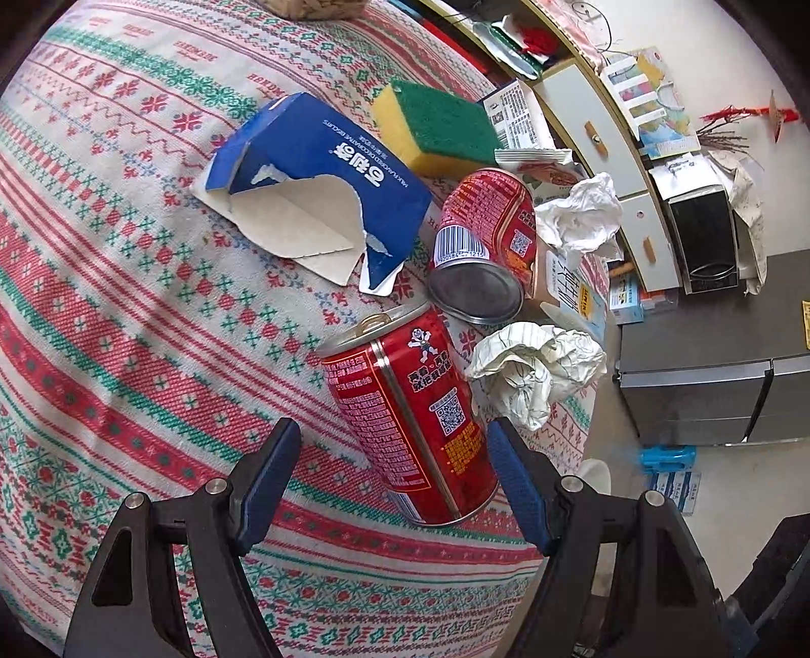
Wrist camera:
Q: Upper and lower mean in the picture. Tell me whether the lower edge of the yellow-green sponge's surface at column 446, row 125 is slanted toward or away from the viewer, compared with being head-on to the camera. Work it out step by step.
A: Normal (right, down, forward): (0.54, -0.11, -0.84)
Result: Toward.
